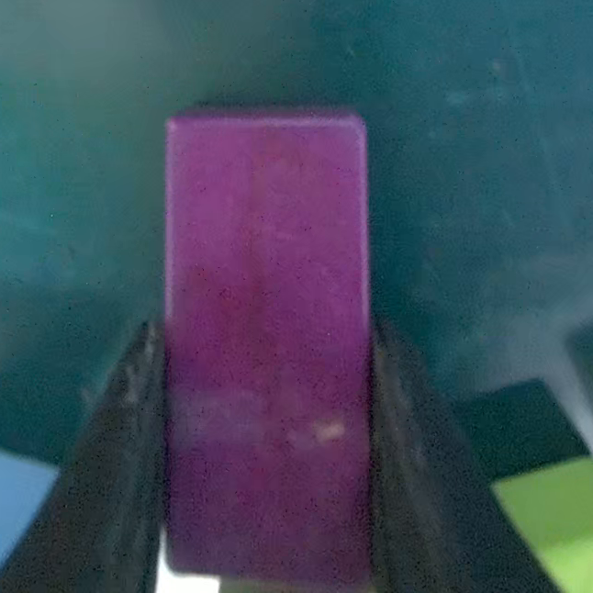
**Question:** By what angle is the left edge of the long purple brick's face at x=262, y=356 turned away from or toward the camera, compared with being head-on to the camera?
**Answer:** 4° away

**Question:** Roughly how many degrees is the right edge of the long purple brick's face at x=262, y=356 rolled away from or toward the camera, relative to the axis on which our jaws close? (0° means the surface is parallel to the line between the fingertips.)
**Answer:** 5° toward

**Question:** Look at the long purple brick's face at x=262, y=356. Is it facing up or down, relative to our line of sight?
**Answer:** Down

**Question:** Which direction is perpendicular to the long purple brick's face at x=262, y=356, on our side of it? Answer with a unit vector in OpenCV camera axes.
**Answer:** x=-0.02, y=0.30, z=-0.95

